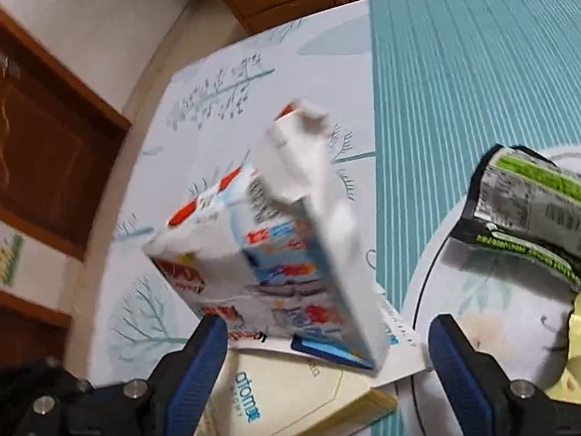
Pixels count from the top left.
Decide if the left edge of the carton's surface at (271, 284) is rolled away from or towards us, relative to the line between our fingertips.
away from us
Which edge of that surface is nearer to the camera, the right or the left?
the right edge
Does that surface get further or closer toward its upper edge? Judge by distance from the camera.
closer
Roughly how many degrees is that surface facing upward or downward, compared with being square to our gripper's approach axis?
downward by 19°
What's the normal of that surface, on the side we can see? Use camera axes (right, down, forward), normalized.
(-0.34, 0.51, -0.79)
